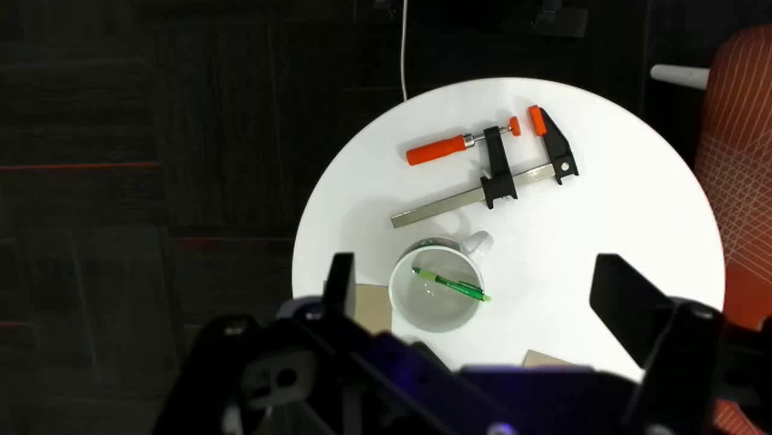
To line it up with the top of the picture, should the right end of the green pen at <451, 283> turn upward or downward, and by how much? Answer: turn it up by 19°
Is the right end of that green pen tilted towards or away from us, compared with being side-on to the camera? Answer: towards
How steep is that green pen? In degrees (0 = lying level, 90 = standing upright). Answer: 38°
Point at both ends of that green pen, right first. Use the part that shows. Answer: <491, 298> and <412, 270>
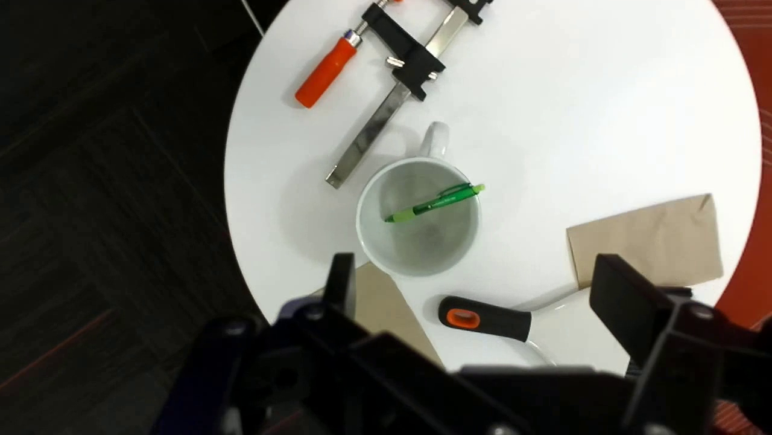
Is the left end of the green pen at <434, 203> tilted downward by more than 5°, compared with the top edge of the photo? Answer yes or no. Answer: yes
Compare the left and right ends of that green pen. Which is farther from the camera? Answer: left
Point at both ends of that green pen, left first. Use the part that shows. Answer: <386, 223> and <483, 183>
